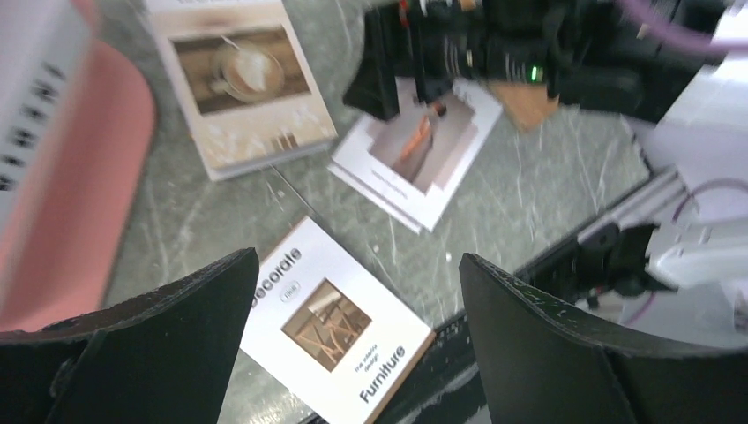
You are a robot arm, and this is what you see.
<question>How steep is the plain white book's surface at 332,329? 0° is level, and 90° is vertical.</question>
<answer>0°.</answer>
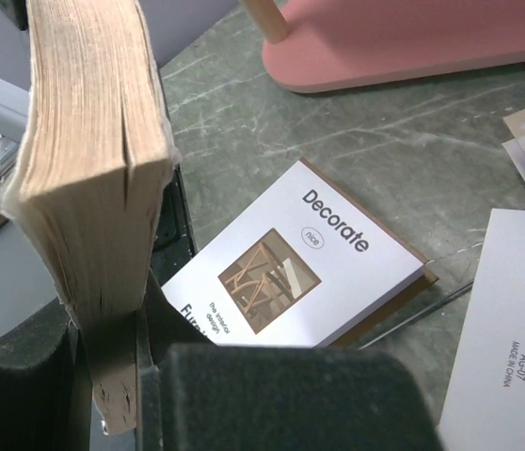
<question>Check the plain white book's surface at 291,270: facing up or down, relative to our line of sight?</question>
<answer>Up.</answer>
